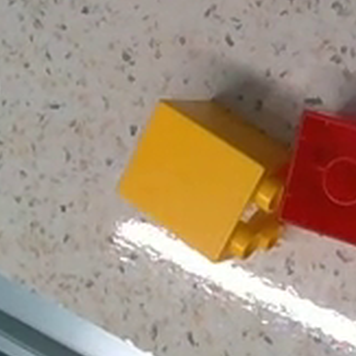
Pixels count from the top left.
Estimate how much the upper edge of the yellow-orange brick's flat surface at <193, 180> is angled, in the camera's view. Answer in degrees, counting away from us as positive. -5
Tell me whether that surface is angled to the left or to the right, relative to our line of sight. left
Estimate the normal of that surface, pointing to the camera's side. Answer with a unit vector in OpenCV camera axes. [-0.51, 0.07, -0.85]
